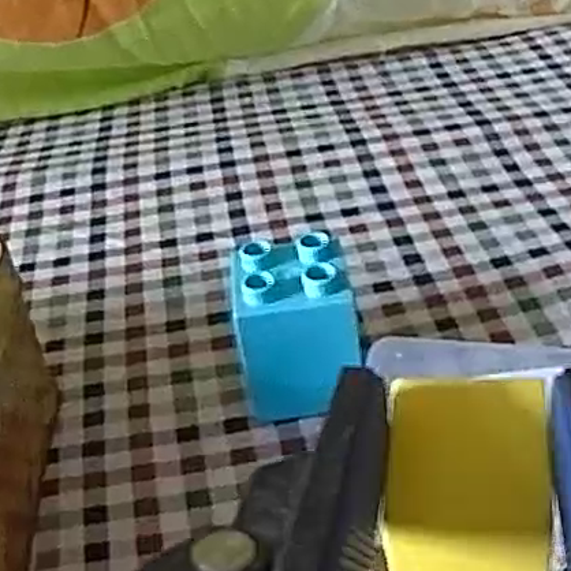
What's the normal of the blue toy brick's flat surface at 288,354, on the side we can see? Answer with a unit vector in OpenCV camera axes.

(0.02, 0.54, -0.84)

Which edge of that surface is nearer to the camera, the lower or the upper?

Upper.

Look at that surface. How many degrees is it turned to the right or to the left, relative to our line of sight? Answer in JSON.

{"direction": "right", "degrees": 2}

